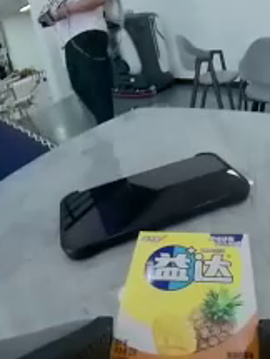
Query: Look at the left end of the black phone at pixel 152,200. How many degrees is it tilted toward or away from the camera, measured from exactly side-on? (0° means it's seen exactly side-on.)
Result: 8° toward
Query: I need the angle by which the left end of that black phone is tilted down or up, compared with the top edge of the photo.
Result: 18° down
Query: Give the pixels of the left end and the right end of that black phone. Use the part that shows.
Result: 55,231 and 246,170
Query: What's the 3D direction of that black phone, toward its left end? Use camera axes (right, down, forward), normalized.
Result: x=-0.95, y=0.29, z=-0.07
